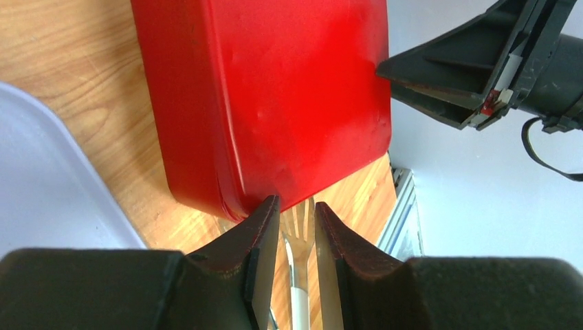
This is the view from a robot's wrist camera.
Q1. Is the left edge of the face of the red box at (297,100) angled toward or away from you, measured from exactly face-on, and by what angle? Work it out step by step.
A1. Normal (right, down, forward): x=0.74, y=0.07, z=-0.67
Result: toward by 49 degrees

